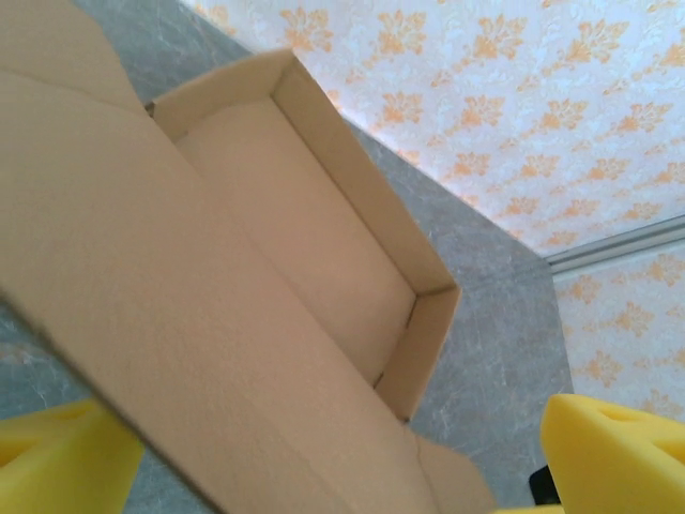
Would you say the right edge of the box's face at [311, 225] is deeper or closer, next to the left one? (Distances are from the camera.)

deeper

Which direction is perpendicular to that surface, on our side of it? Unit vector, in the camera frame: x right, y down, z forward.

x=0.68, y=-0.32, z=-0.66

